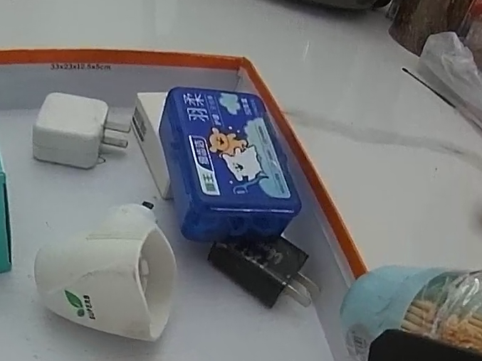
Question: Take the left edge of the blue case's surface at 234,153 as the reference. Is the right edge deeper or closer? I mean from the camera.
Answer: Deeper.

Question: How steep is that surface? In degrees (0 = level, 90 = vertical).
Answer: 6 degrees.

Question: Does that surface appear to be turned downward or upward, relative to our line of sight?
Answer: Upward.

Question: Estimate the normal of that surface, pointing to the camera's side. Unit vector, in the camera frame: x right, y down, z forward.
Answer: x=0.32, y=-0.64, z=-0.70

